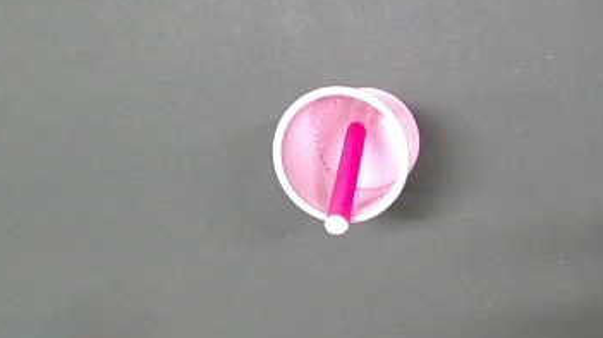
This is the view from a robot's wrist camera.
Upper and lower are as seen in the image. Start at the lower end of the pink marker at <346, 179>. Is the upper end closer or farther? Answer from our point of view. farther
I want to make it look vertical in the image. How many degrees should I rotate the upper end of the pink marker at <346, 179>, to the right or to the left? turn it left by 12 degrees
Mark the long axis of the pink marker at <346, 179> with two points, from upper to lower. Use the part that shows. <358, 122> and <334, 235>
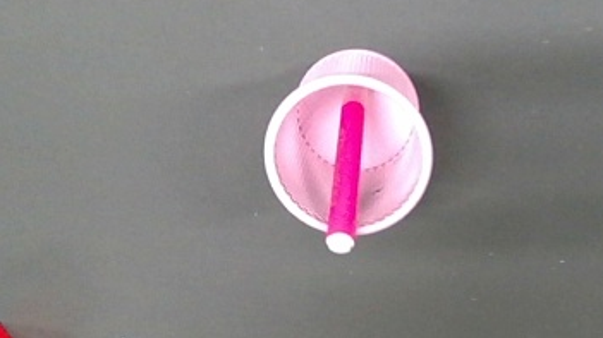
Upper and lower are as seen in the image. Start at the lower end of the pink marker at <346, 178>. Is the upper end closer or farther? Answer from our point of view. farther
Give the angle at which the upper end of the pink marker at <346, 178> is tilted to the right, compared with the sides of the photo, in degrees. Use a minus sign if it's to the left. 6
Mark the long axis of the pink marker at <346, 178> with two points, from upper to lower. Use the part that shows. <354, 101> and <339, 253>
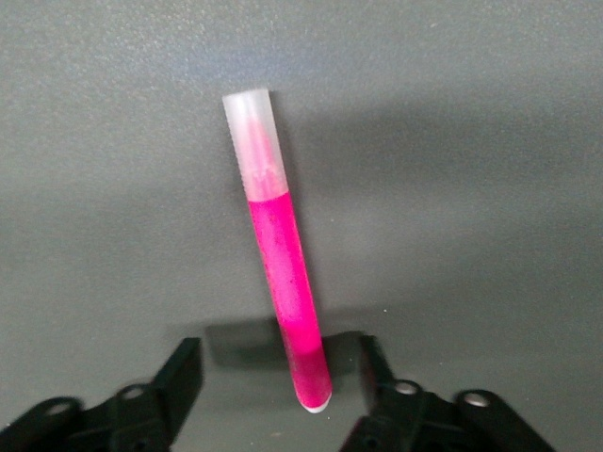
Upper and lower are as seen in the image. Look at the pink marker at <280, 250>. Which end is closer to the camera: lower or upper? upper
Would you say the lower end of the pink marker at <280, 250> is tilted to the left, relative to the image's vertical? no
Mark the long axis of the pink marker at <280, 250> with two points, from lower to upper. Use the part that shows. <317, 412> and <244, 92>
